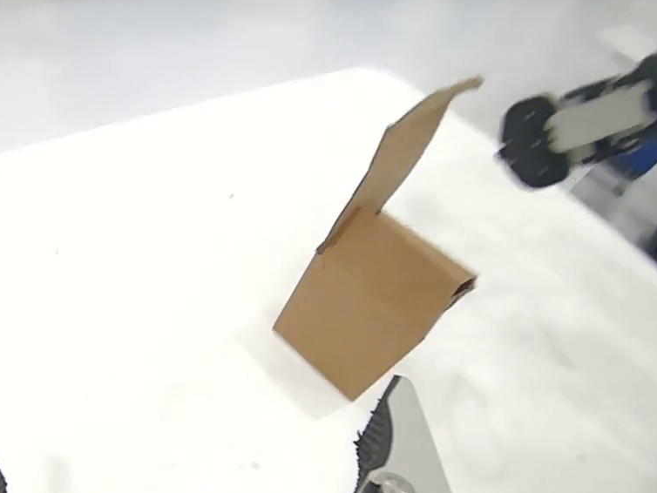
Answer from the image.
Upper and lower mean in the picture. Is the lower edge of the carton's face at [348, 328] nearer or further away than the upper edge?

further away

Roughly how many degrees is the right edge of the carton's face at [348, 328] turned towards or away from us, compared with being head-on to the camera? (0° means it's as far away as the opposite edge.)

towards by 30°

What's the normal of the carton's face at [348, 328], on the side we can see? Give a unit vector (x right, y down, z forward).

(-0.47, 0.29, -0.83)

